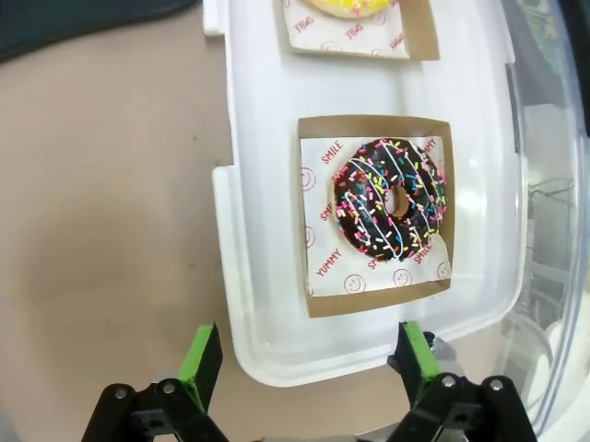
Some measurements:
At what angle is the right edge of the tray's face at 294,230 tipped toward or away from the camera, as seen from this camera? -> 13° away from the camera
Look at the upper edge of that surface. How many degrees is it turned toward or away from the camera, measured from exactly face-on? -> 8° toward the camera
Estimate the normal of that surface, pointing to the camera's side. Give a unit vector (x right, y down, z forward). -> x=0.23, y=0.11, z=-0.97
